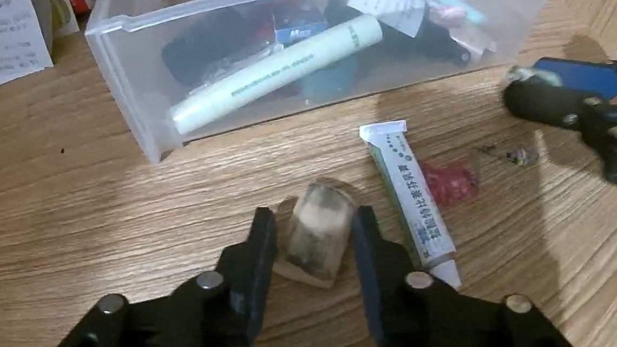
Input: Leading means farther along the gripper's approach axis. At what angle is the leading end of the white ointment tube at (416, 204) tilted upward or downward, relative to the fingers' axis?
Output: 34 deg upward
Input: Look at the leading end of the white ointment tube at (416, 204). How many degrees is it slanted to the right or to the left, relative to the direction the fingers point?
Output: 16 deg to the left
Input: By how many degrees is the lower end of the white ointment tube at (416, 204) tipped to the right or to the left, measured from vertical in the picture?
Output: 24 deg to the right
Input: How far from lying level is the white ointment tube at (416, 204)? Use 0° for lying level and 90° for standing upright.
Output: 3 deg
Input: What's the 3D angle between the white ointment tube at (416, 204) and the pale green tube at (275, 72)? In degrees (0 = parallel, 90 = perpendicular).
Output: 84 deg
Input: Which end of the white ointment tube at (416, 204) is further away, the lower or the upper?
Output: the upper end
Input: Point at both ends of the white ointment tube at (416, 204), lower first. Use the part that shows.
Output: (452, 291) and (375, 118)
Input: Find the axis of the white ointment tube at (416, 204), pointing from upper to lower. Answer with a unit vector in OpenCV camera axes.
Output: (0.22, 0.81, -0.55)
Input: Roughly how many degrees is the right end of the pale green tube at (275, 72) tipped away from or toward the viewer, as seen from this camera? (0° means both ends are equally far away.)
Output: 1 deg toward the viewer
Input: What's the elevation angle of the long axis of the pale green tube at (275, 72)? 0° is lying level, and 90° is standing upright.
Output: 18 deg
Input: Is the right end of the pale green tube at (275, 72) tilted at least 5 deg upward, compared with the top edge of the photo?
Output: yes
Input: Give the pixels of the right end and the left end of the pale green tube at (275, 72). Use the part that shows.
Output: (380, 24) and (173, 124)
